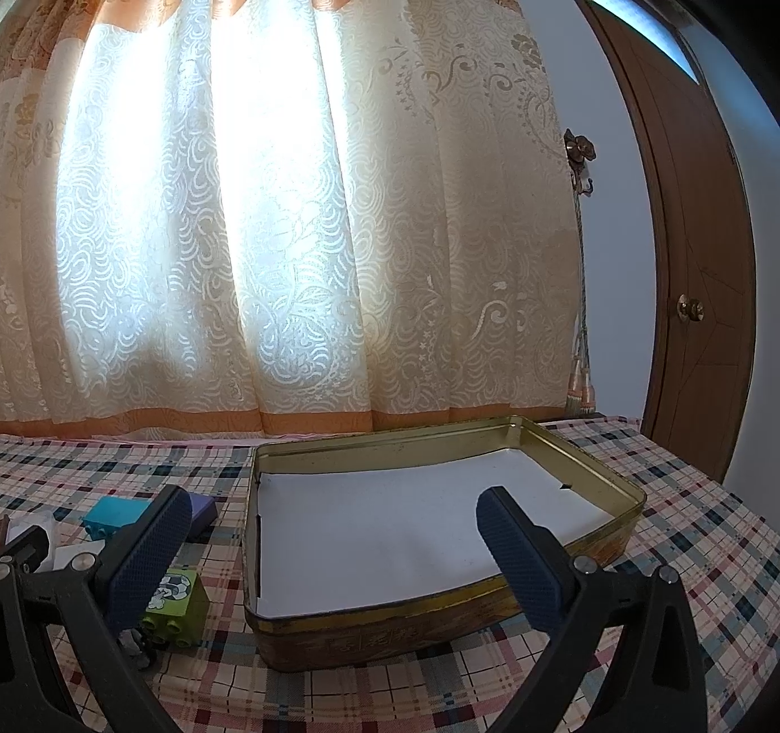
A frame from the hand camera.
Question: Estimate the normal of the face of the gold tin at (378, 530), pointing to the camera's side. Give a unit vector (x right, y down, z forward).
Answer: x=0.01, y=-0.97, z=-0.24

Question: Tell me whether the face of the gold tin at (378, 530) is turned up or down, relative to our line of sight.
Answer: up

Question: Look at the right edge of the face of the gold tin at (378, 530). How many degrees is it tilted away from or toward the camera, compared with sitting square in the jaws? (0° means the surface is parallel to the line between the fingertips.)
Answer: toward the camera by 2°

